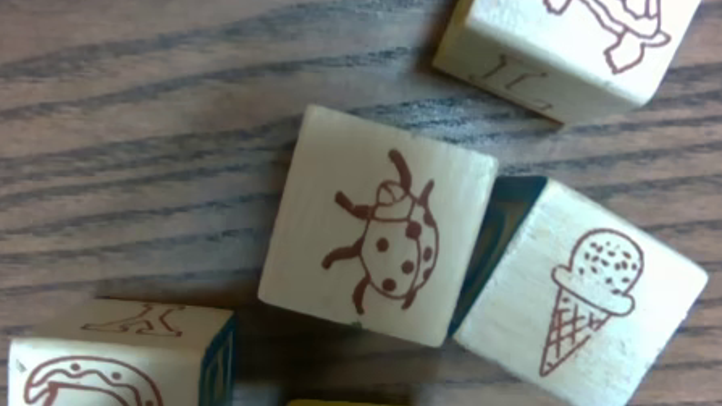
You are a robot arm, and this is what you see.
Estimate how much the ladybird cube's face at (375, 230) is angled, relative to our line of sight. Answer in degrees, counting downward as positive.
5
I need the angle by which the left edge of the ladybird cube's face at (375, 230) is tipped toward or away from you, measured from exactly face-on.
Toward by 4 deg
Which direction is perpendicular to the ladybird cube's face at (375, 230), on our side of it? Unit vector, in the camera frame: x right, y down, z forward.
x=0.04, y=0.04, z=-1.00
